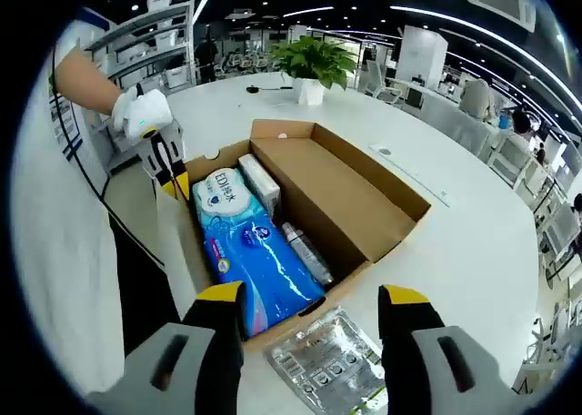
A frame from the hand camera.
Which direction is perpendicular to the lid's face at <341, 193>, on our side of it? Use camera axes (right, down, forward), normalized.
(0.24, -0.75, -0.62)

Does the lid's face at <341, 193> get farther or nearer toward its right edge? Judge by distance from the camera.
farther

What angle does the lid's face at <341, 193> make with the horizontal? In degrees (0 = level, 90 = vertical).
15°

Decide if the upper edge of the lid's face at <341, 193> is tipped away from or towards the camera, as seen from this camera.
away from the camera

